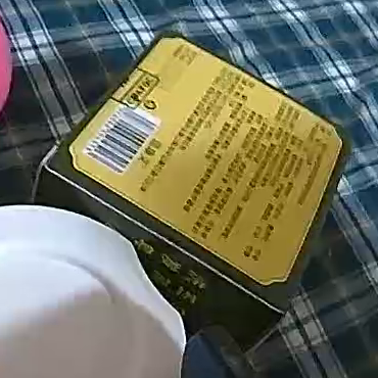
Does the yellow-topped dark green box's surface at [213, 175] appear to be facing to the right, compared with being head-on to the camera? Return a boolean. true
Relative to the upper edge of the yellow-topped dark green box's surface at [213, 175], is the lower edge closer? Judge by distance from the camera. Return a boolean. true
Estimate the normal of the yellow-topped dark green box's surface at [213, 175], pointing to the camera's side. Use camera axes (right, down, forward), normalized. (0.30, -0.55, -0.78)
